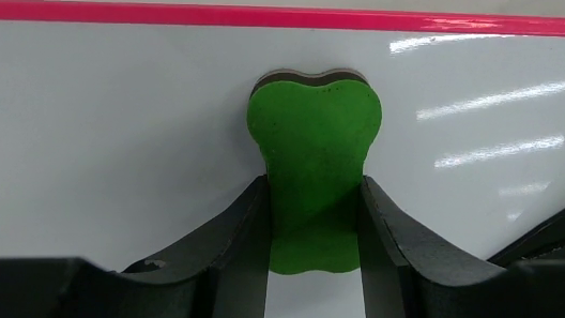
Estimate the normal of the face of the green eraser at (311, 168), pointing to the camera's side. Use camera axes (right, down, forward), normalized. [0.01, 0.44, -0.90]
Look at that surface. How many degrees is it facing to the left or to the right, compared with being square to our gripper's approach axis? 6° right.
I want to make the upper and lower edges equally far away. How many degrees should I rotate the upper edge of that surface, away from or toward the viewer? Turn it 27° away from the viewer.
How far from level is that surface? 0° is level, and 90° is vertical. 34°.
